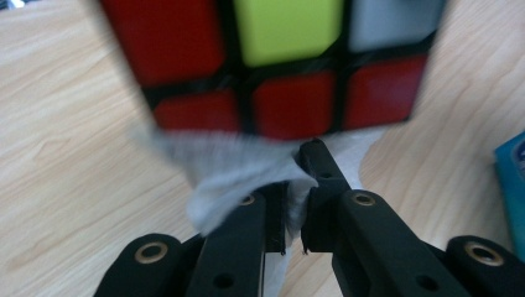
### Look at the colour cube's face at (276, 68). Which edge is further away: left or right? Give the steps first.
Normal (right, down, forward): x=0.13, y=0.67, z=-0.73
Result: The right edge

